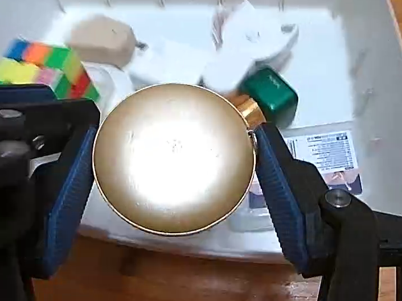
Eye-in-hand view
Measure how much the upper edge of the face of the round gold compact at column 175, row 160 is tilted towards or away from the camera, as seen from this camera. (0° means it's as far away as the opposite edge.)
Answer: Away by 12 degrees.
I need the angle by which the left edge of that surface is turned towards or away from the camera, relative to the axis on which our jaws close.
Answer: Away by 1 degree.
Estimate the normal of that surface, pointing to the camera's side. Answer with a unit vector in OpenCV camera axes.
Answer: [0.06, -0.24, -0.97]
